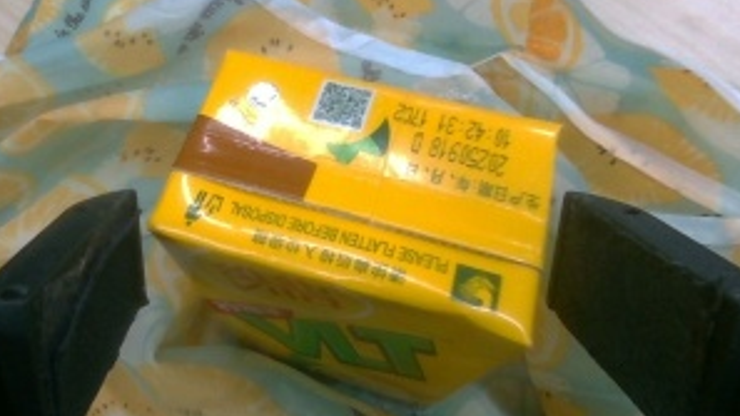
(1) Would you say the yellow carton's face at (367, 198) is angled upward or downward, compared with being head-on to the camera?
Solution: Upward.
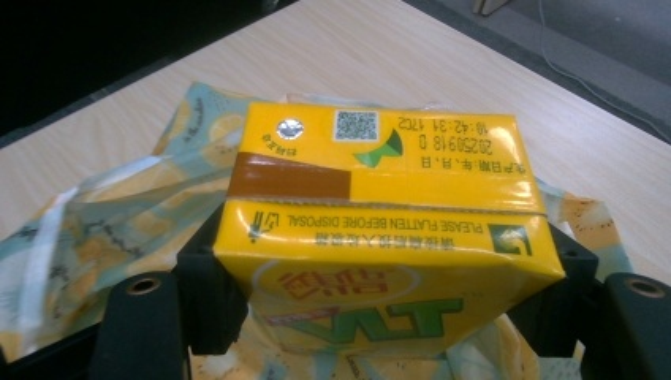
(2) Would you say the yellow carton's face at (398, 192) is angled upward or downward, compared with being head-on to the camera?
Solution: Upward.
